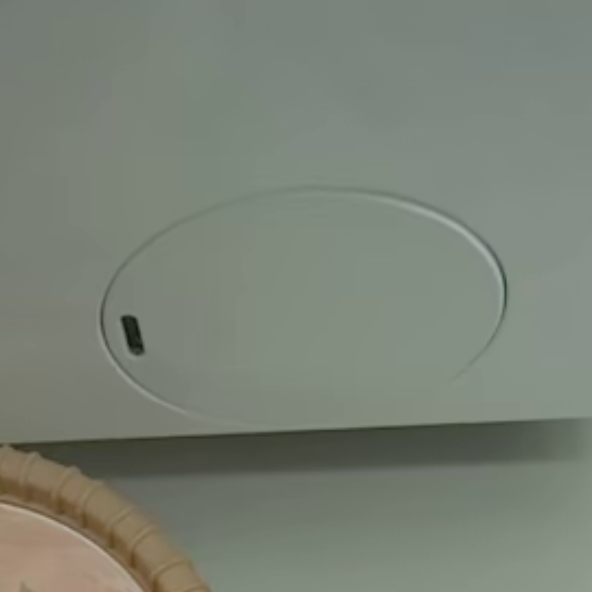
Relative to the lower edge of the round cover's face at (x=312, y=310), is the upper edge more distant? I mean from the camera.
no

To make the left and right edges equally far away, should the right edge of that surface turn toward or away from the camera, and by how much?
turn it toward the camera by 3 degrees

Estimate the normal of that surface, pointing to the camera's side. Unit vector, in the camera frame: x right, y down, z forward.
(0.03, 0.73, -0.69)

